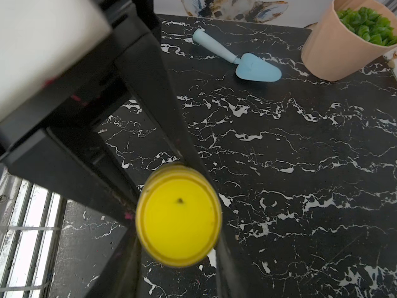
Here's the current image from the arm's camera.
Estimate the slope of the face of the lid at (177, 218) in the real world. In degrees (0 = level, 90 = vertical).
16°.
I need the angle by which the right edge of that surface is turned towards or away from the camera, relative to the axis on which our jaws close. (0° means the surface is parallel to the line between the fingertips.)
Away from the camera by 4°.
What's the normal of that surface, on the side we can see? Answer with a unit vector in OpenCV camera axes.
x=0.16, y=-0.02, z=-0.99
